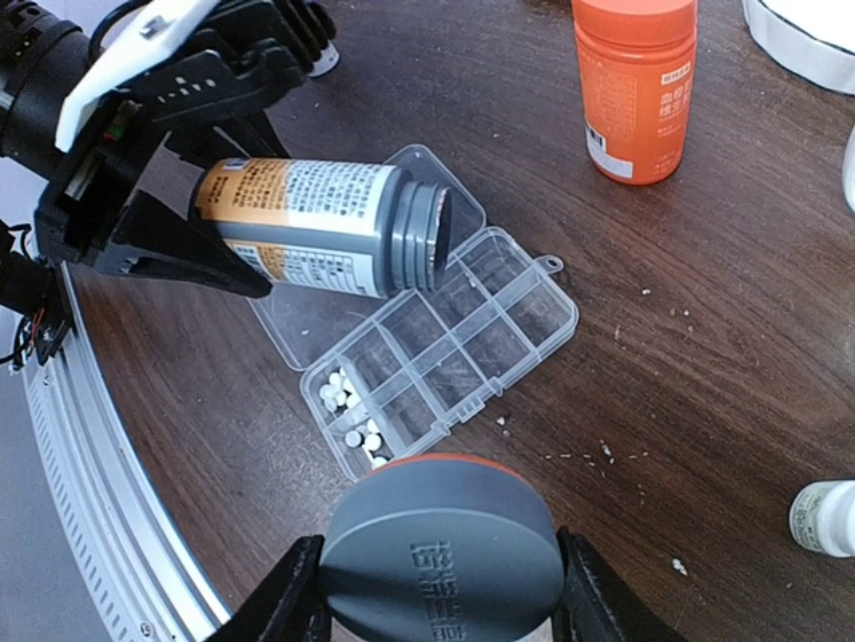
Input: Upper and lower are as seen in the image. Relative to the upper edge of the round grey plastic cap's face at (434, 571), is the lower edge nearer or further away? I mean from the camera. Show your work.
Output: Normal (right, down, forward): [-0.02, 0.25, -0.97]
Result: further away
